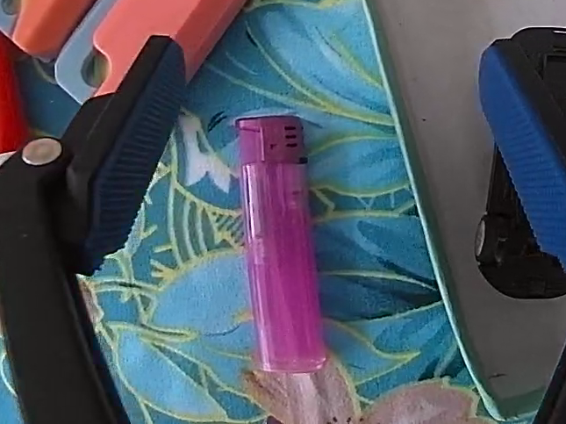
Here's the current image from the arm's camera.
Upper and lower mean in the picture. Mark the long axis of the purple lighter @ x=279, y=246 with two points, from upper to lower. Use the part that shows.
x=270, y=115 and x=290, y=374

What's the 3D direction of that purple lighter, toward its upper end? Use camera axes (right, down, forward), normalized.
[-0.05, -0.99, -0.09]

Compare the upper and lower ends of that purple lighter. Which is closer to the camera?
Upper.

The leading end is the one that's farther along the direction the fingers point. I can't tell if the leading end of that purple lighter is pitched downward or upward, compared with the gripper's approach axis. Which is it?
Up.

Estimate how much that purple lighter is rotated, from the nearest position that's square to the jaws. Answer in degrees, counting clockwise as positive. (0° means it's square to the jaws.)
-6

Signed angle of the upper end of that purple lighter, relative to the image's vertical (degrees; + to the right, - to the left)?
-4

